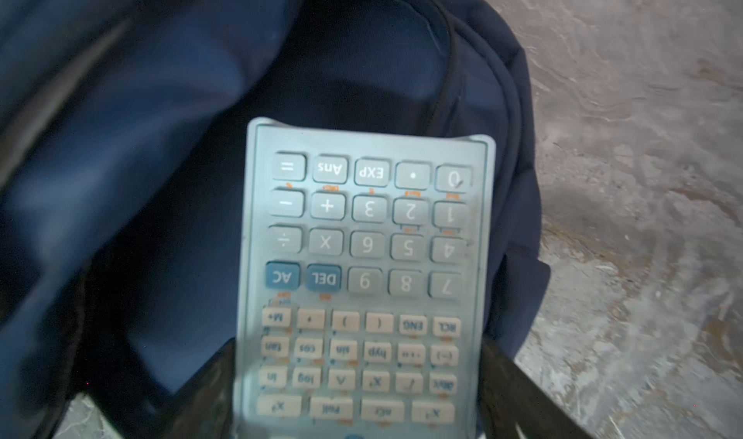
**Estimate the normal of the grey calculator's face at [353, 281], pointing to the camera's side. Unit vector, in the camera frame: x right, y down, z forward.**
x=0.13, y=0.08, z=-0.99

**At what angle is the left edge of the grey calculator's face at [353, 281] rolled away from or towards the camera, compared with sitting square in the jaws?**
3° towards the camera

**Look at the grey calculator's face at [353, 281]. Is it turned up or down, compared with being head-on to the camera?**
down

